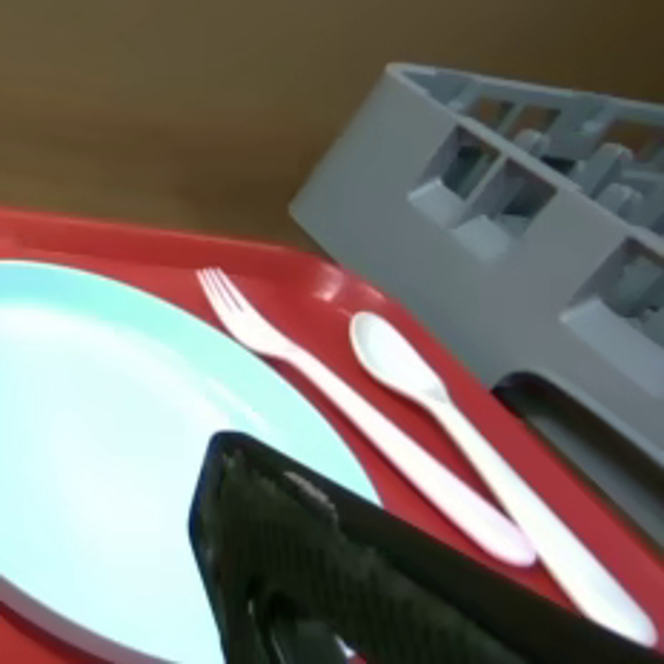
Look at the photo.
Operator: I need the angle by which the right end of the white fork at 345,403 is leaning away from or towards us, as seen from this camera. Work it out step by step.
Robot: Ends: right 533,562; left 196,275
Axis, left to right (right, down, forward): x=0.67, y=0.60, z=-0.44
Result: Towards by 24°.
